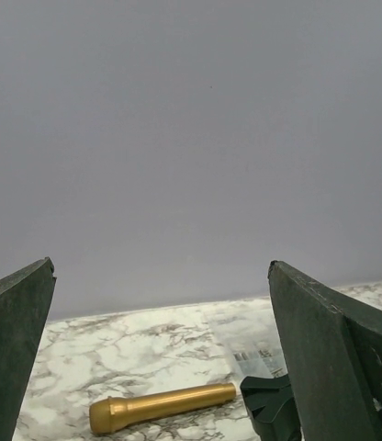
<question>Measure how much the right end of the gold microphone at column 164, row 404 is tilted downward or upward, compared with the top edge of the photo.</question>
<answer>11° upward</answer>
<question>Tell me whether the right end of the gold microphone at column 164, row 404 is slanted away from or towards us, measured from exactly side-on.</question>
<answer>away from us</answer>
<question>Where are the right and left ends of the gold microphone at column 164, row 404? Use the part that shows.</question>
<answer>column 235, row 390 and column 89, row 419</answer>
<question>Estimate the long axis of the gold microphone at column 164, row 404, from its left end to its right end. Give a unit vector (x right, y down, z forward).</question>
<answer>[0.93, -0.02, 0.37]</answer>
